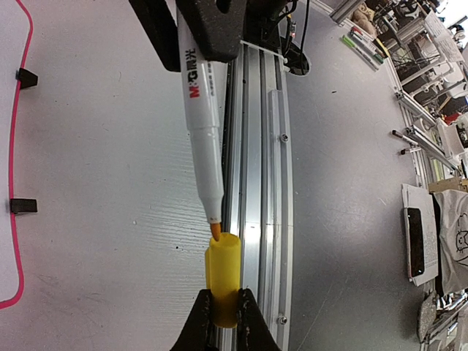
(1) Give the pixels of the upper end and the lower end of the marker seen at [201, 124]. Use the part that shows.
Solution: [186, 8] and [219, 239]
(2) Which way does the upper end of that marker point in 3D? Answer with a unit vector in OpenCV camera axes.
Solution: x=-0.13, y=-0.97, z=-0.20
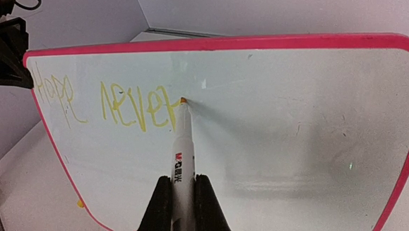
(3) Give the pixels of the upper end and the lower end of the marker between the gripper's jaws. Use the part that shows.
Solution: [183, 98] and [183, 230]
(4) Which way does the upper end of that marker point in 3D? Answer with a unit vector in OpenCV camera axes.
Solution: x=-0.07, y=-0.56, z=0.82
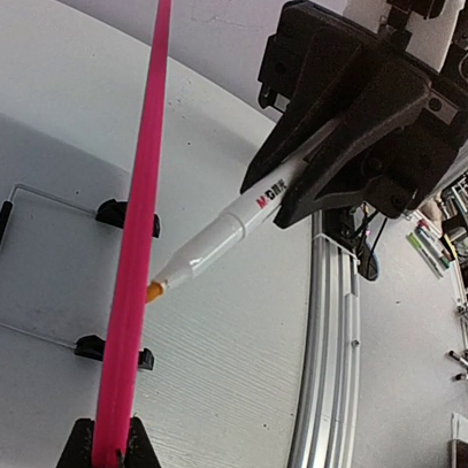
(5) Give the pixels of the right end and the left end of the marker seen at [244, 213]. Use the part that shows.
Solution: [337, 121] and [147, 301]
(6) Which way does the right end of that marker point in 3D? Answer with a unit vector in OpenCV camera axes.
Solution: x=0.58, y=-0.55, z=0.61
